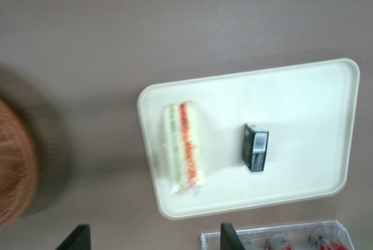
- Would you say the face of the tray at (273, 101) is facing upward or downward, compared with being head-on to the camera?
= Downward
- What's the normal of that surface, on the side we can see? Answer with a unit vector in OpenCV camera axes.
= x=0.05, y=0.25, z=-0.97
